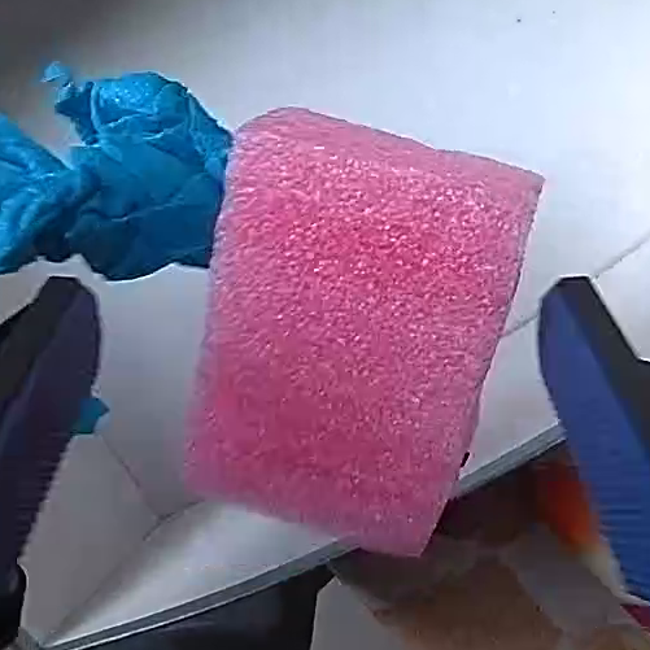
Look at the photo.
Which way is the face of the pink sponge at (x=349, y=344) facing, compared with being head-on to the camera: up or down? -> down
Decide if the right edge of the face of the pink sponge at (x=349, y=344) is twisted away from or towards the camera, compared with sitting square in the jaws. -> towards
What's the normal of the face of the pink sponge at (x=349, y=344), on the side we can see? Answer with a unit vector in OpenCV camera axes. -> (-0.15, 0.32, -0.94)
